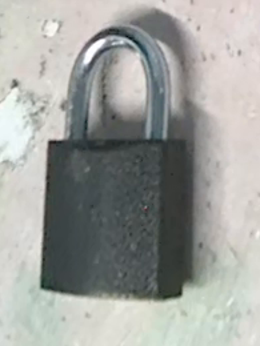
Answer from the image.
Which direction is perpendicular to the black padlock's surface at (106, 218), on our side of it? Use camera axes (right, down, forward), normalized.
(-0.62, 0.01, -0.78)
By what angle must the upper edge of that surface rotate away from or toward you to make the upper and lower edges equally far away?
turn it away from me by 3 deg
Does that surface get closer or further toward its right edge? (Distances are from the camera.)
closer
